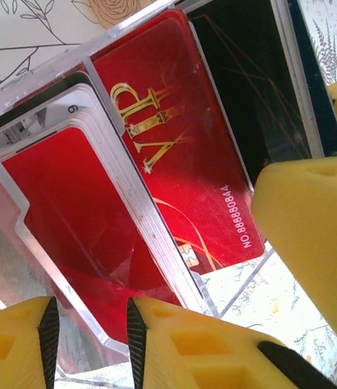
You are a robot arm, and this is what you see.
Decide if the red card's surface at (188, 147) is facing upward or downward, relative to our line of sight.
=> Down.
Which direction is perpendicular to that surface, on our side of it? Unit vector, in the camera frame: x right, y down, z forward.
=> (0.13, 0.47, -0.87)
